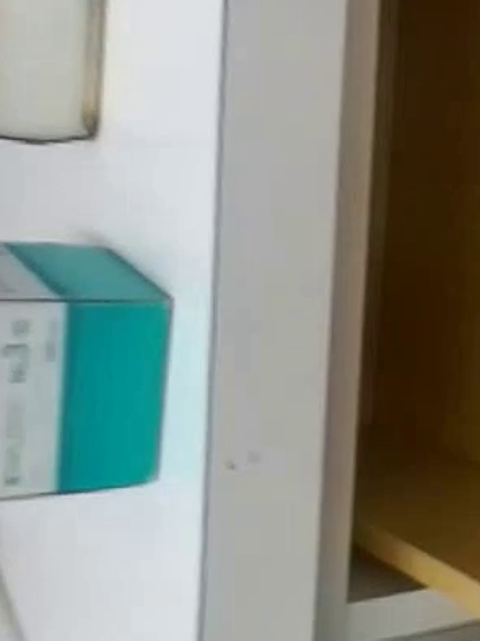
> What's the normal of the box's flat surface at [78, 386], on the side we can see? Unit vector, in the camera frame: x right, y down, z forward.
x=0.33, y=0.25, z=-0.91
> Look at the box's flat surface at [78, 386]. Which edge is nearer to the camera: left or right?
The left edge
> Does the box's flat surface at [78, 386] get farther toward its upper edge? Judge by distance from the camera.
No
